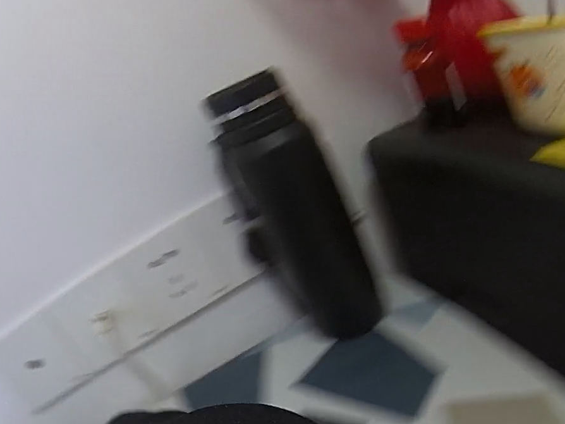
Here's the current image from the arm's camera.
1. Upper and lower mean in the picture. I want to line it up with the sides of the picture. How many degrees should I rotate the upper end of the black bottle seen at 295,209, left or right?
turn it 27° right
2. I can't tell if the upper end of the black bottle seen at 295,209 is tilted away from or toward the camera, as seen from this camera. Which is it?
toward
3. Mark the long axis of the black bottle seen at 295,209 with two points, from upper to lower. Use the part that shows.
228,87 and 354,338
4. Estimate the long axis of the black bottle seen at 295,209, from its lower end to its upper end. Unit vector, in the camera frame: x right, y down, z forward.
x=-0.43, y=-0.86, z=-0.27
